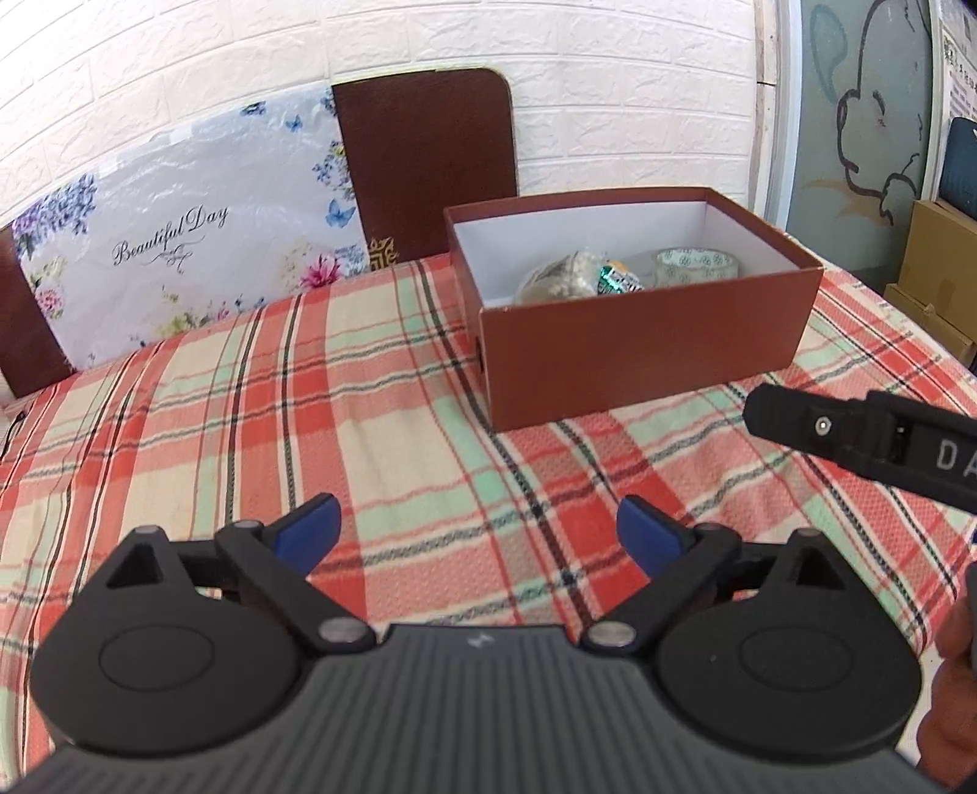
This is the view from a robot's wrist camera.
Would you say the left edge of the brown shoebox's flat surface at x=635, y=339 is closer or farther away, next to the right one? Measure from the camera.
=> closer
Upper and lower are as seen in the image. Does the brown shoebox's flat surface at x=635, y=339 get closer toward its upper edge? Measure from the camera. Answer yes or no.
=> yes
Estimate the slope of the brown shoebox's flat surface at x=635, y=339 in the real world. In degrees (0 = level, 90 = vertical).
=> 86°
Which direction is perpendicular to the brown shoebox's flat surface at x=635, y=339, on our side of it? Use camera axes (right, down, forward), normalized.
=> [0.19, 0.70, -0.69]
